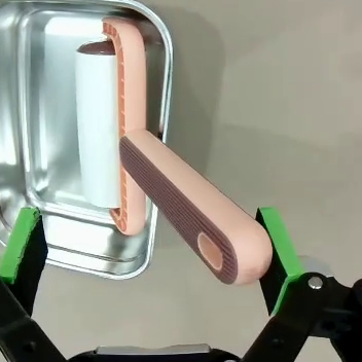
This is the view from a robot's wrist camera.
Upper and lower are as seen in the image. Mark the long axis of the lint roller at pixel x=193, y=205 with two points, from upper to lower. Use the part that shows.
x=126, y=133 and x=260, y=276
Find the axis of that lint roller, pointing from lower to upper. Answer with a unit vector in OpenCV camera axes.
(-0.46, -0.48, 0.75)
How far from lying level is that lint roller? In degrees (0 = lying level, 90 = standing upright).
55 degrees
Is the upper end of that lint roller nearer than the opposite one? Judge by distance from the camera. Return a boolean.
False
